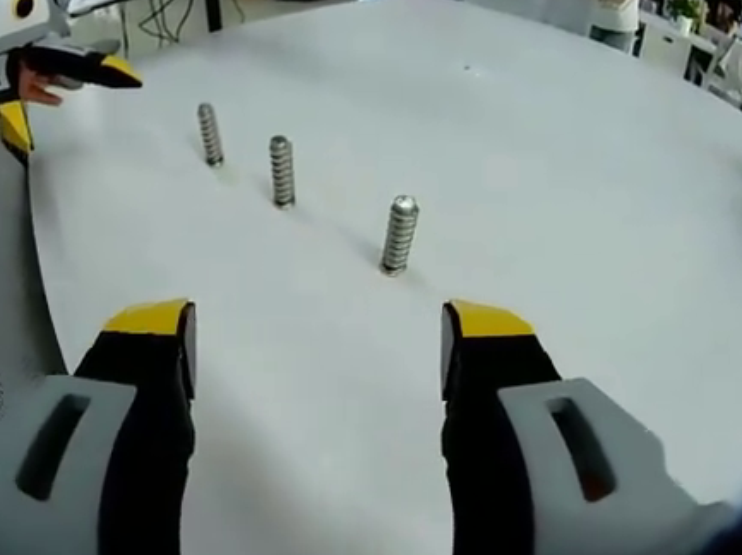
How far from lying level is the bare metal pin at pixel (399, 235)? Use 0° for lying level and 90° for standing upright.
89 deg
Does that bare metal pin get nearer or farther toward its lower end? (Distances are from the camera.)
farther
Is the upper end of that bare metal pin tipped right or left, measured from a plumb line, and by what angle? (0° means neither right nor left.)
0 deg
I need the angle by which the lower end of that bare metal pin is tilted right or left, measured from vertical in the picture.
left by 12 deg
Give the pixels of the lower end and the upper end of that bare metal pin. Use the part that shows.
(390, 275) and (407, 195)
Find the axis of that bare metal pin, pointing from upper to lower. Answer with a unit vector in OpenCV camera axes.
x=-0.10, y=0.61, z=0.79
